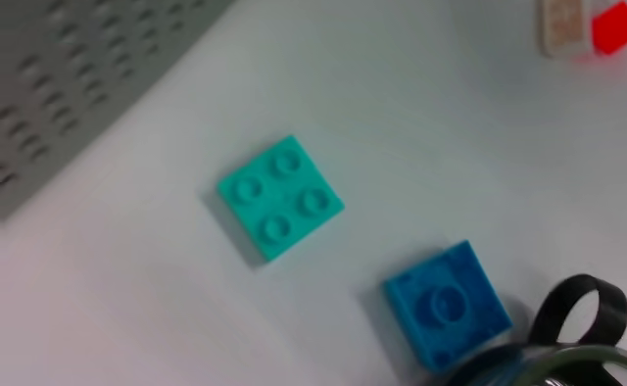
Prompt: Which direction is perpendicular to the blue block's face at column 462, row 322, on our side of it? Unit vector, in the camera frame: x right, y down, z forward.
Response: [0.16, -0.23, -0.96]

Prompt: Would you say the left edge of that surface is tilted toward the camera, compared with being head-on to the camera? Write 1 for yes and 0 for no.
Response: 1

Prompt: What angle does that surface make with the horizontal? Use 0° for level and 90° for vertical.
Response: 3°.

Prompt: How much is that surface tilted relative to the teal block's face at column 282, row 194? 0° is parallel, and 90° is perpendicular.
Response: 6°.

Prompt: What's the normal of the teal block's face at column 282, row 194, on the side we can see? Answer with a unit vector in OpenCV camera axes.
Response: [0.20, -0.13, -0.97]

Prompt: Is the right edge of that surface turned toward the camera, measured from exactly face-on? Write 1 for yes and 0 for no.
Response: 0

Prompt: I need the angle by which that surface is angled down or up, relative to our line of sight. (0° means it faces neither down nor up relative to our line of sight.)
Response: 7° up.

